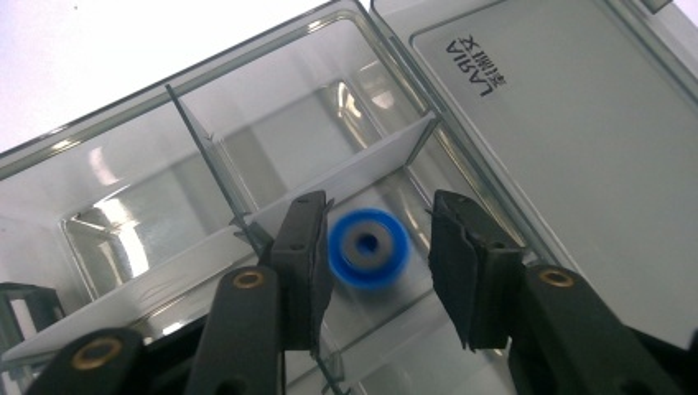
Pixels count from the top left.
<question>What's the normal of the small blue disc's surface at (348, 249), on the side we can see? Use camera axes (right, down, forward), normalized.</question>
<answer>[0.11, -0.12, -0.99]</answer>
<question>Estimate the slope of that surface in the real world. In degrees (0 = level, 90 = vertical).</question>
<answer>9°</answer>
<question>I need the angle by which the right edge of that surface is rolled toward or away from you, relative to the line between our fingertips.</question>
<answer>away from me by 6°</answer>
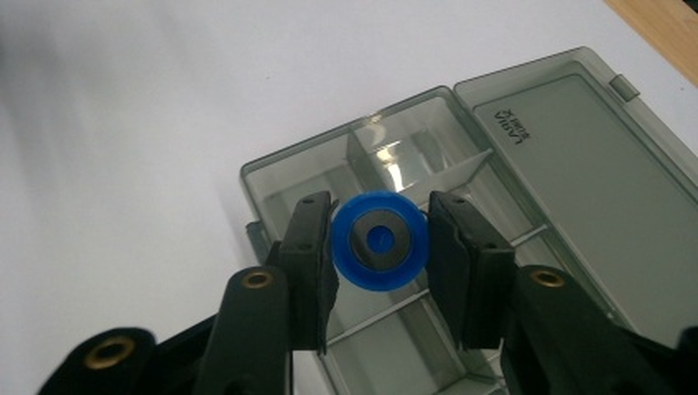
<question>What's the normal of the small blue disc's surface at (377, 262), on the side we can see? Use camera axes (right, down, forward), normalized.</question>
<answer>[0.05, 0.05, -1.00]</answer>
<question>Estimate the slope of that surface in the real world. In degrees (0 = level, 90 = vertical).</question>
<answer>25°</answer>
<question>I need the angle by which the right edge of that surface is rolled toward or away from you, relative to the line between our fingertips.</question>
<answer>away from me by 3°</answer>
